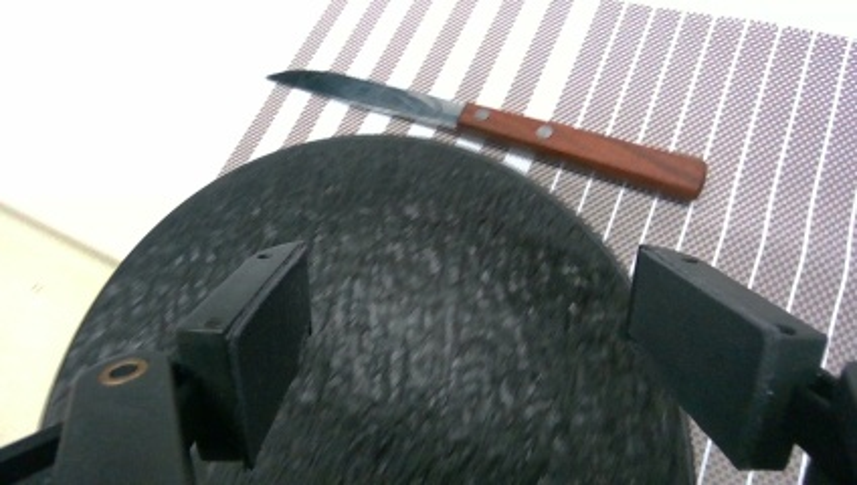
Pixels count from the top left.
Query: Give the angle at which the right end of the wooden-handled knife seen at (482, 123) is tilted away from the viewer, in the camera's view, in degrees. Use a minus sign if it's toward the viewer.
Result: -24
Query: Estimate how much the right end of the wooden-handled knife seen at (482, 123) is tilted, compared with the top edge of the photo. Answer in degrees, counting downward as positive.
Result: 15
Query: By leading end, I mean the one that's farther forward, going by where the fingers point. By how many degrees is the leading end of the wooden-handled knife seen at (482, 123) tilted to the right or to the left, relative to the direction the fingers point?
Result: 63 degrees to the left
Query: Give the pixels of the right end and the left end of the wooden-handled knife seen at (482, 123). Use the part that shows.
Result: (703, 184) and (269, 66)
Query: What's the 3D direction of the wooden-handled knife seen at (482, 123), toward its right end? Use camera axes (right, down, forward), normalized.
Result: x=0.87, y=0.35, z=-0.36
